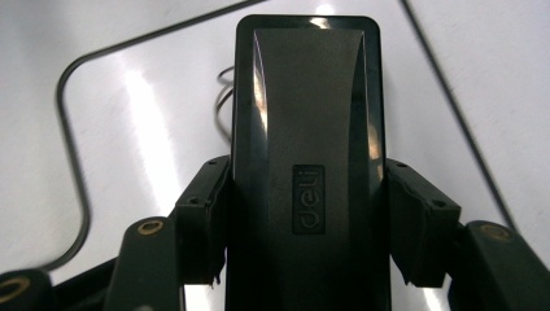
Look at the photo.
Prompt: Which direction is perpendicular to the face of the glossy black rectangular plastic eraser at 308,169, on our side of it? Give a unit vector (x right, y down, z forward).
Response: x=-0.02, y=-0.13, z=-0.99

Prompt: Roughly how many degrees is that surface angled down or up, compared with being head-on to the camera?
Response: 5° up.

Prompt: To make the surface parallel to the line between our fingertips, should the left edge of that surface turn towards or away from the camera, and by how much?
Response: Turn it 2° towards the camera.

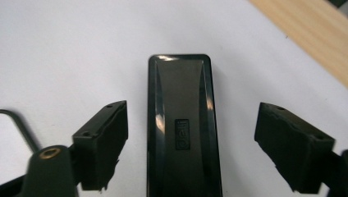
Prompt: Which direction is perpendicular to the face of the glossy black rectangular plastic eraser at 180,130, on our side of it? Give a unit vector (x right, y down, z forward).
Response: x=0.00, y=-0.27, z=-0.96

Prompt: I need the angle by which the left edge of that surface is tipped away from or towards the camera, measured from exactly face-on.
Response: 2° towards.

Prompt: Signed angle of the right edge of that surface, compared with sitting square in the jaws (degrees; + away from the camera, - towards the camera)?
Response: 0

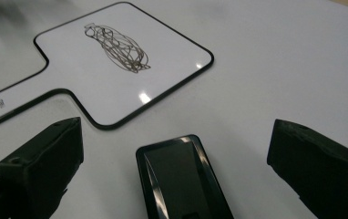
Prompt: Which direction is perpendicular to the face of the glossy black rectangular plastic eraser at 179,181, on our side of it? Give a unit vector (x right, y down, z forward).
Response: x=0.01, y=-0.59, z=-0.81

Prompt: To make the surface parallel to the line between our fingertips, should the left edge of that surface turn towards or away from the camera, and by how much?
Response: Turn it 4° towards the camera.

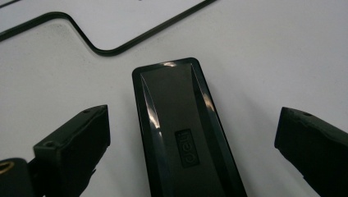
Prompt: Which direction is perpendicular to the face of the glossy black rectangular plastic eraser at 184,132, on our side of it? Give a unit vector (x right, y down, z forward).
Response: x=0.00, y=-0.41, z=-0.91

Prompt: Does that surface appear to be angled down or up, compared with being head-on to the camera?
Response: Up.

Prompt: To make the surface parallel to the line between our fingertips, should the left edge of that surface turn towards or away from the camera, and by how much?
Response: Turn it 1° towards the camera.

